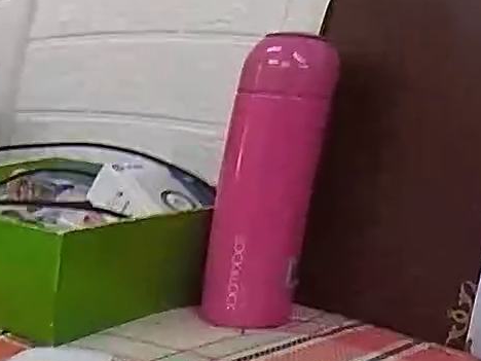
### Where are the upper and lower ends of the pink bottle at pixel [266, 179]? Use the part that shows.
[301, 34] and [242, 327]

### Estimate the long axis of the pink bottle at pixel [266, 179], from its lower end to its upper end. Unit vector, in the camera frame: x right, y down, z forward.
(0.13, -0.99, -0.06)

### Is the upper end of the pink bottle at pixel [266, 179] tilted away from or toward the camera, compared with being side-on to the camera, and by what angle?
3° toward

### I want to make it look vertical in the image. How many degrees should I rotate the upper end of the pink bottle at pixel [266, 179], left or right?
Turn it 11° left

